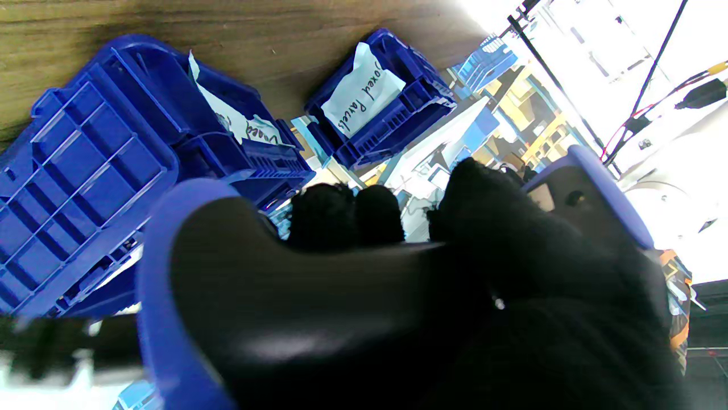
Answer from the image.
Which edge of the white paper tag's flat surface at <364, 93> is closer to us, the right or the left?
the right edge

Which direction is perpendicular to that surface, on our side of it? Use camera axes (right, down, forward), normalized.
x=-0.35, y=0.41, z=-0.84

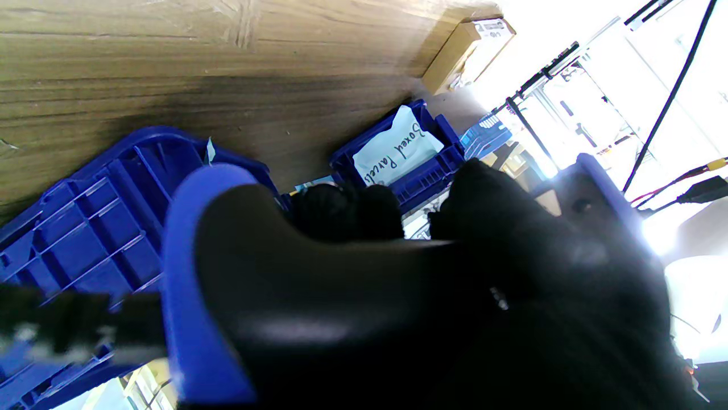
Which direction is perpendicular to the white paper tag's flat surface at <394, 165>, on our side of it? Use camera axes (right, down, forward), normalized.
x=-0.11, y=-0.03, z=-0.99

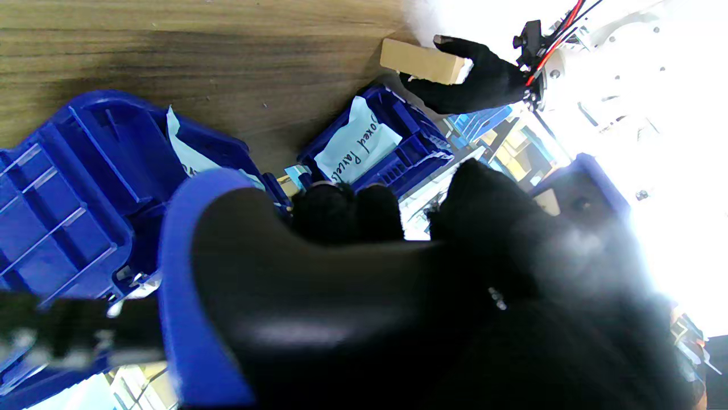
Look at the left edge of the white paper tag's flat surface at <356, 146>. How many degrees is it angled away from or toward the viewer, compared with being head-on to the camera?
away from the viewer by 23 degrees

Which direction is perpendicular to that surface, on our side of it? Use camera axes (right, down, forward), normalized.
x=-0.36, y=0.28, z=-0.89

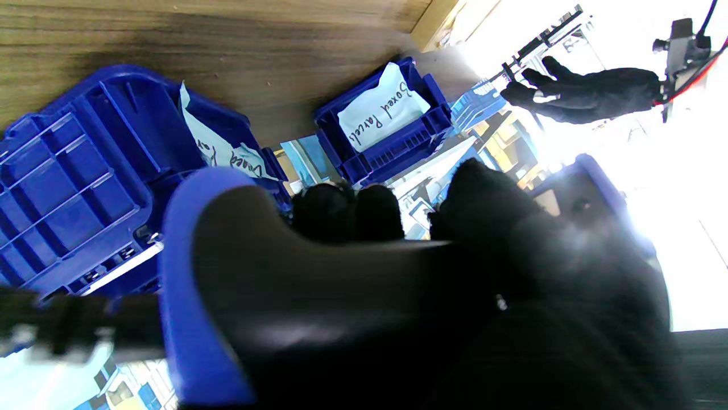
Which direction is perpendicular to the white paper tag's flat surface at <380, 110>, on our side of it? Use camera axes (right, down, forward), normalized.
x=-0.11, y=0.16, z=-0.98

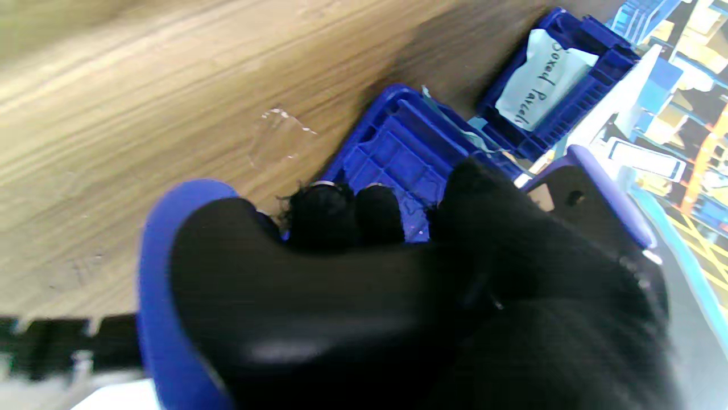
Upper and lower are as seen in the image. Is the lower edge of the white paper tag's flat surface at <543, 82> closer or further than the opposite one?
further

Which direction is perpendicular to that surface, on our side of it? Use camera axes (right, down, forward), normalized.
x=-0.56, y=0.46, z=-0.69

